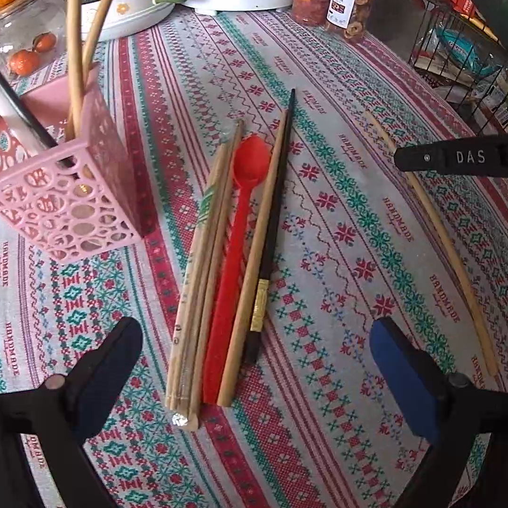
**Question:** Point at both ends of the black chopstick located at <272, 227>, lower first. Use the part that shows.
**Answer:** <249, 365> and <293, 89>

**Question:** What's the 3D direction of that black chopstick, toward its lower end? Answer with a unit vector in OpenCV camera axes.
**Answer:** x=-0.17, y=0.90, z=-0.40

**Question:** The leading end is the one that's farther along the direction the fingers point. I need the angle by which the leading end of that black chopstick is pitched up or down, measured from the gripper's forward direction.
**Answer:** 48° up.

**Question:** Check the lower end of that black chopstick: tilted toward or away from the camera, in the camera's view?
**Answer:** Toward.

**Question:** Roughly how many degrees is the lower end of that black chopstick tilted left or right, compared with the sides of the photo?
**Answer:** 9° left.

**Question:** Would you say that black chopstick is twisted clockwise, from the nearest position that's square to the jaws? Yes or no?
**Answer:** Yes.

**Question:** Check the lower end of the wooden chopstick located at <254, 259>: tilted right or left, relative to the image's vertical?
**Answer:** Left.

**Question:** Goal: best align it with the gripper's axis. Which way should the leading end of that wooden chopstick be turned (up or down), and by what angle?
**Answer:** Turn it 48° down.

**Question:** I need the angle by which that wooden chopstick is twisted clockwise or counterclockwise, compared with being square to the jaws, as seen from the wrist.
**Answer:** 14° clockwise.

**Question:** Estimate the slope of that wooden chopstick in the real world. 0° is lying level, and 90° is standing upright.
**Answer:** 1°.

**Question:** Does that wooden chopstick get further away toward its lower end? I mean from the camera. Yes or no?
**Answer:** No.

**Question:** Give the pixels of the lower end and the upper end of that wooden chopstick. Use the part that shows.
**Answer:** <223, 407> and <284, 110>

